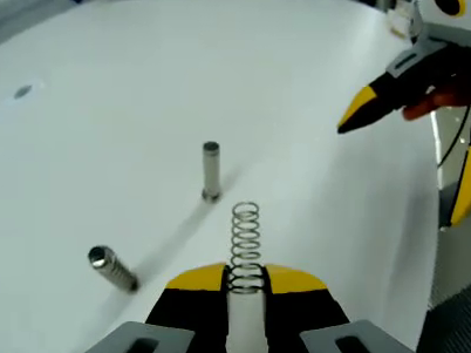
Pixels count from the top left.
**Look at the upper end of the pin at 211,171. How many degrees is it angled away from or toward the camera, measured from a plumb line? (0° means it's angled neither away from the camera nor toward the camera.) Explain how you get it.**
Ends: upper 211,141; lower 212,202
Axis, lower to upper (right, down, forward): x=0.06, y=-0.61, z=-0.79
Up: x=0.07, y=-0.61, z=-0.79
Result: 0 degrees

